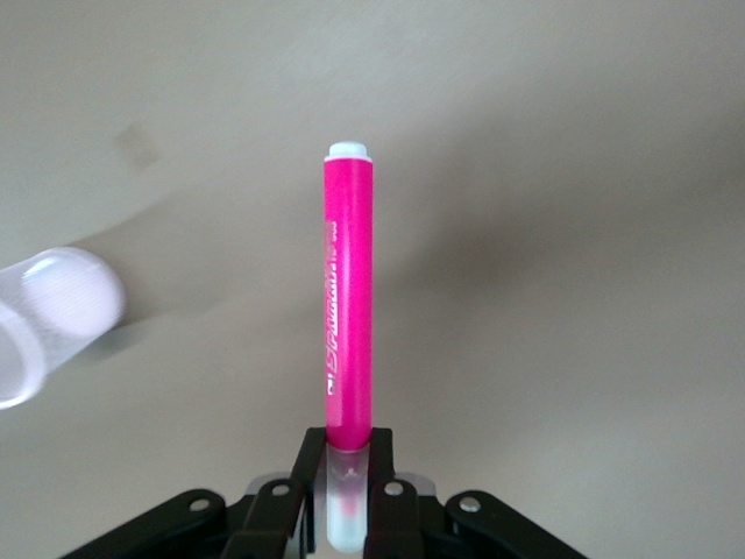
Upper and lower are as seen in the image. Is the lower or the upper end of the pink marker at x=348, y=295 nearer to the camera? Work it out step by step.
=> Ends: lower x=350, y=450; upper x=347, y=142
Axis, upper to lower (right, down, forward): (0.00, 0.98, 0.19)
Result: Upper
